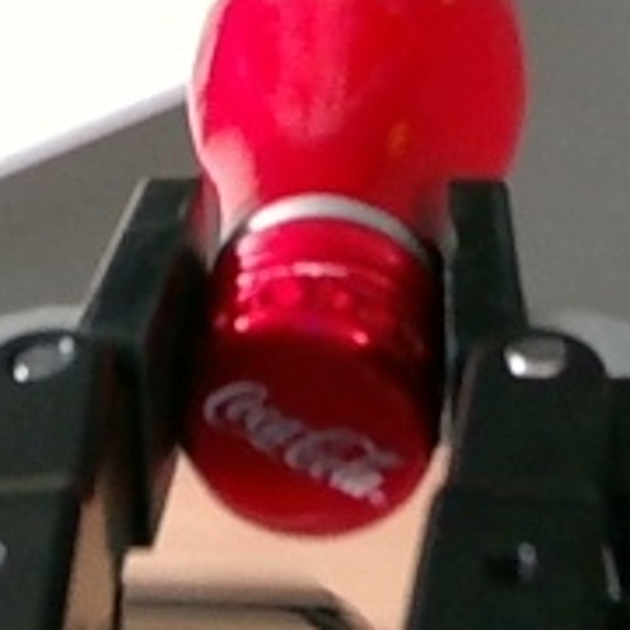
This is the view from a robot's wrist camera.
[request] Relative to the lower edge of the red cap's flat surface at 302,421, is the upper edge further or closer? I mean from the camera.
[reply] Closer.
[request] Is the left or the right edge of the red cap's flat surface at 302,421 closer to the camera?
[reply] The right edge.
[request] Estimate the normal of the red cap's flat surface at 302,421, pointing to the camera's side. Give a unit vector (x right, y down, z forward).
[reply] (-0.13, 0.59, -0.79)
